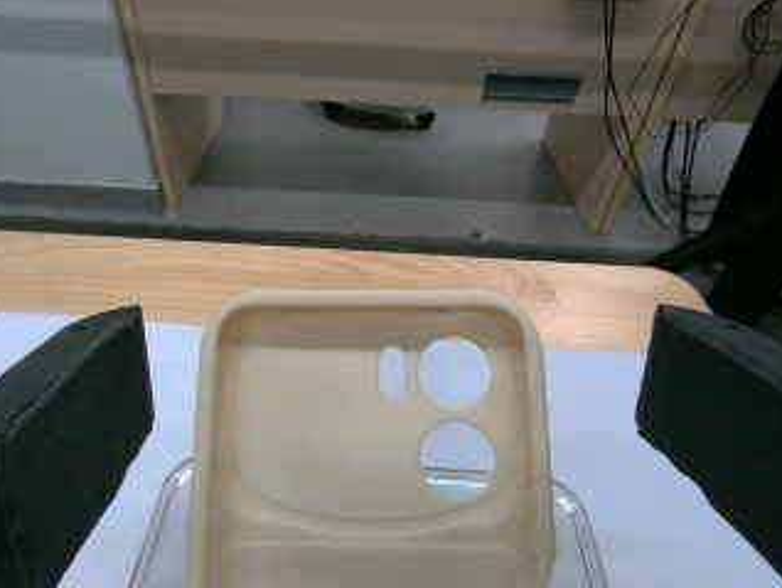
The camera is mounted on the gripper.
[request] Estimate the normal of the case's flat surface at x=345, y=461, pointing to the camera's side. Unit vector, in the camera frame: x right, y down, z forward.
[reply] [0.13, -0.26, -0.96]
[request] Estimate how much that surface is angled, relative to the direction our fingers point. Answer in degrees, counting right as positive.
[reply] 3
